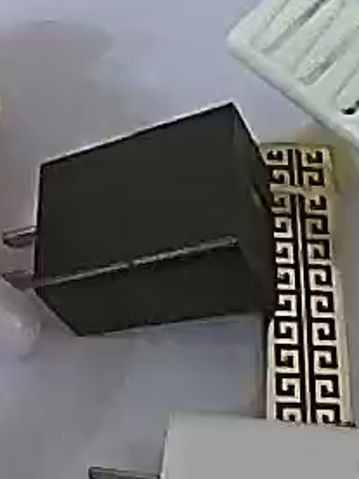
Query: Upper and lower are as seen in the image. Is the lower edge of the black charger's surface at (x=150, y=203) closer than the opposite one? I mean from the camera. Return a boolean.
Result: True
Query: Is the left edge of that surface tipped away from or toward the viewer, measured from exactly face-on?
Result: Away from the viewer.
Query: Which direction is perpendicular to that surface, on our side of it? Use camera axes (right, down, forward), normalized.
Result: [-0.39, -0.49, -0.78]
